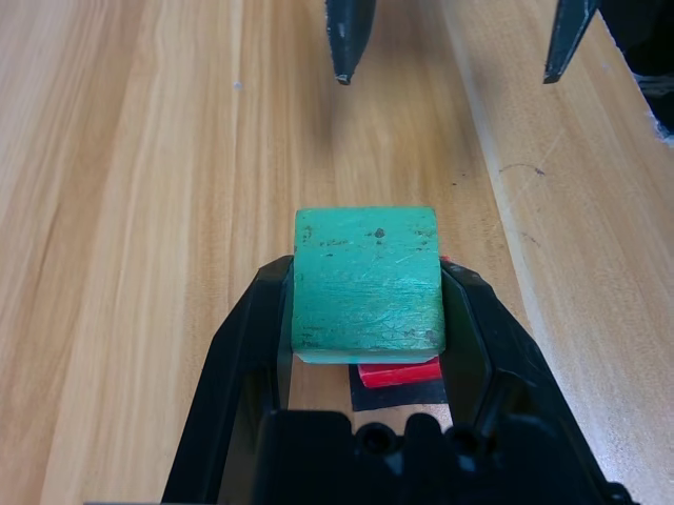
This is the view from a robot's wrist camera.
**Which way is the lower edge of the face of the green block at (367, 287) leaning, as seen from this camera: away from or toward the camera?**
Toward

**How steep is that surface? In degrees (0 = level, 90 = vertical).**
7°

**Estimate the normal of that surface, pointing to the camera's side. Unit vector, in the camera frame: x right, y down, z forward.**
(-0.05, -0.37, -0.93)

